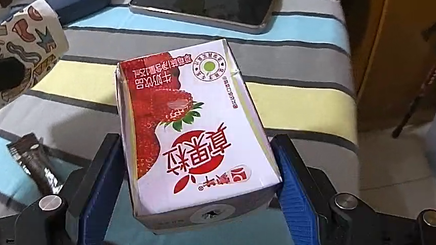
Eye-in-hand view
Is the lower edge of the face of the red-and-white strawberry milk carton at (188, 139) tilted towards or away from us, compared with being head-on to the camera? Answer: towards us
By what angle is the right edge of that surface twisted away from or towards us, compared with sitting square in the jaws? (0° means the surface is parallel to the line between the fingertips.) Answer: 6° towards us
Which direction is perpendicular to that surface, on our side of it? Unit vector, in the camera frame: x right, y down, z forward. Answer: x=-0.04, y=-0.54, z=-0.84
